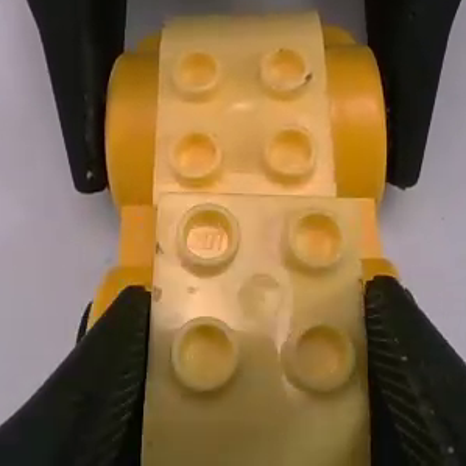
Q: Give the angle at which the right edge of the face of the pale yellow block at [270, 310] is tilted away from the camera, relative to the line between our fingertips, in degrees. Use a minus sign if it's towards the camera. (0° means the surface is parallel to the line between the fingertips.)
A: 0
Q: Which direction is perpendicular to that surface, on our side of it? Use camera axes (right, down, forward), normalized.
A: [-0.05, -0.22, -0.97]
